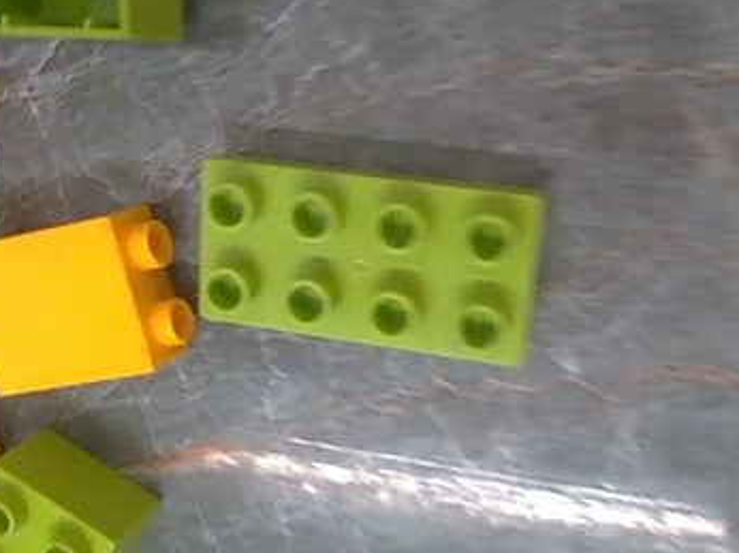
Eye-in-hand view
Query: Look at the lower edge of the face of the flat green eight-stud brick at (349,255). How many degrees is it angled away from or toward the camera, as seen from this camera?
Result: 7° away
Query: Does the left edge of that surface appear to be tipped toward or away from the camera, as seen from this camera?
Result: away
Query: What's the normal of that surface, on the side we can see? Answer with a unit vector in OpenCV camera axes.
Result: (-0.27, 0.14, -0.95)
